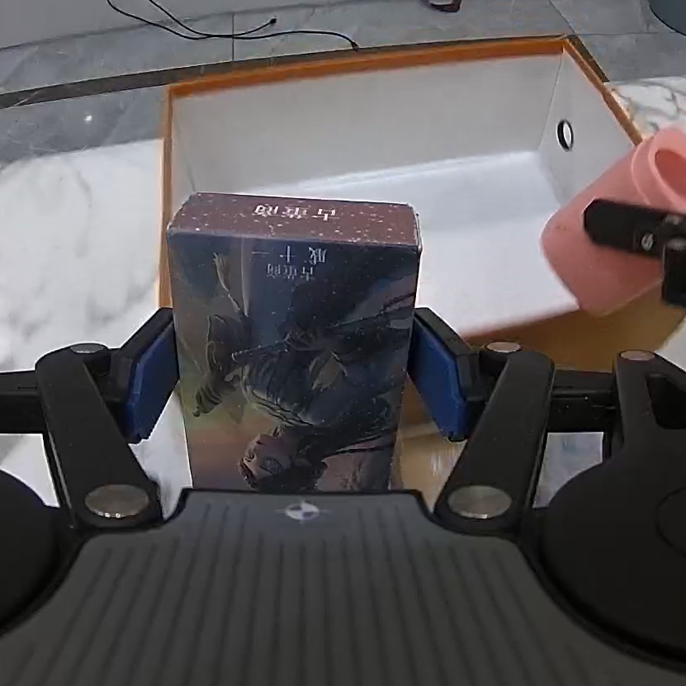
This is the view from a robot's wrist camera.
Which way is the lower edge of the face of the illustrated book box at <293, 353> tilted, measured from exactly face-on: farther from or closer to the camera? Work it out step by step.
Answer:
Normal (right, down, forward): (0.00, 0.50, -0.87)
Result: Farther.
